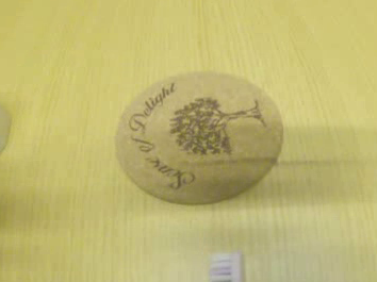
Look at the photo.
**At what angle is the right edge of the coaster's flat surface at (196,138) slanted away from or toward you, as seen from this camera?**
7 degrees toward

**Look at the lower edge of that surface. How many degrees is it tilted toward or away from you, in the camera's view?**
33 degrees toward

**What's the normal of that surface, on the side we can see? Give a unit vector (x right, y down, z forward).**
x=-0.12, y=-0.54, z=-0.84

